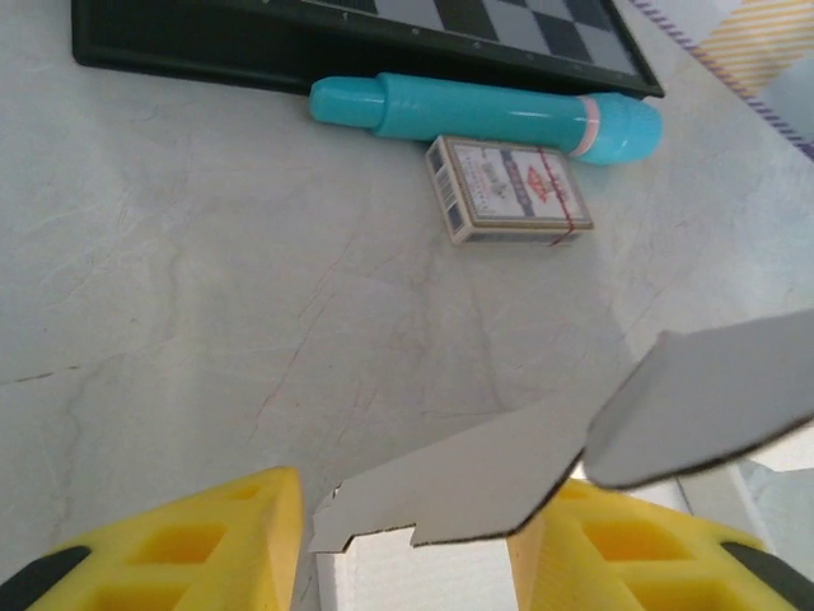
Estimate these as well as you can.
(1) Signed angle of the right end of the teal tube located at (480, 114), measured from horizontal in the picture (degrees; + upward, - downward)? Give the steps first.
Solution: Ends: right (660, 135); left (310, 96)
Result: -6
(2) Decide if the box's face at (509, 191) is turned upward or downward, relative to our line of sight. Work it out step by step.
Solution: Normal (right, down, forward): [0.39, -0.42, -0.82]
Result: Up
